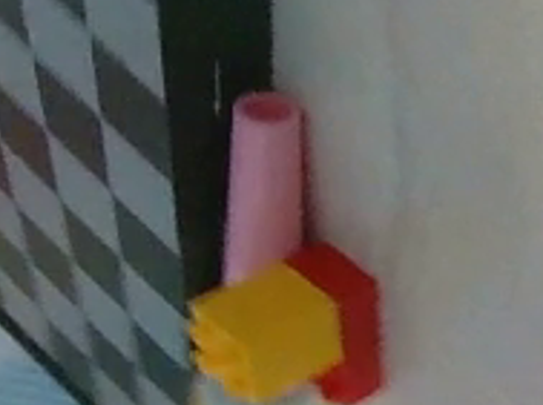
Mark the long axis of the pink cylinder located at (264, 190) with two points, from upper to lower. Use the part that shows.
(272, 92) and (256, 286)
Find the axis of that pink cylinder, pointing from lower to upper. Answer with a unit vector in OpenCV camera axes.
[0.09, -0.81, -0.58]
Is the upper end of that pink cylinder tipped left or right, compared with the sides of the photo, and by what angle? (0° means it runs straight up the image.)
5 degrees right.
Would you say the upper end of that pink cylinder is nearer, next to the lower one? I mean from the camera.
Yes.
